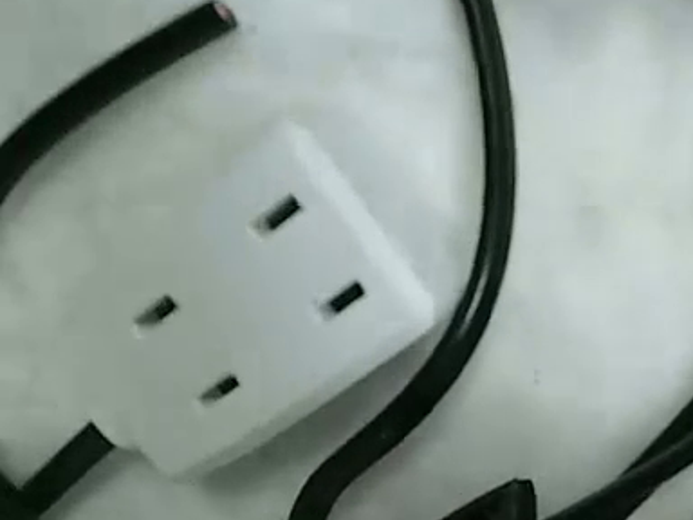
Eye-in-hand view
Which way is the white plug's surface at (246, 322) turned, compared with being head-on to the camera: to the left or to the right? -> to the left
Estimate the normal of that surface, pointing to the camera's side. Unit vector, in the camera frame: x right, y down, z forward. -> x=-0.40, y=0.17, z=-0.90
